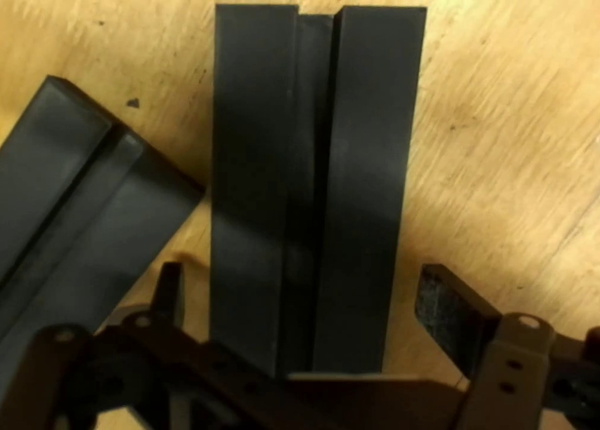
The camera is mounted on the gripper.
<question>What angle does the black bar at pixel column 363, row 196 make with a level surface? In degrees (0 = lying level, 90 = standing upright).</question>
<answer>1 deg</answer>
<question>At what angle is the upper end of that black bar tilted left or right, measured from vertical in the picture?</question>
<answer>Right by 5 deg</answer>
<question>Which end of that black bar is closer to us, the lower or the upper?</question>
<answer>The upper end</answer>
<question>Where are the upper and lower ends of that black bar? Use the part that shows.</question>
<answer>column 381, row 4 and column 346, row 376</answer>
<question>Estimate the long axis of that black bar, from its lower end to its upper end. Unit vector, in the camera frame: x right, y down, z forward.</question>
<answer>(0.06, -0.98, -0.21)</answer>
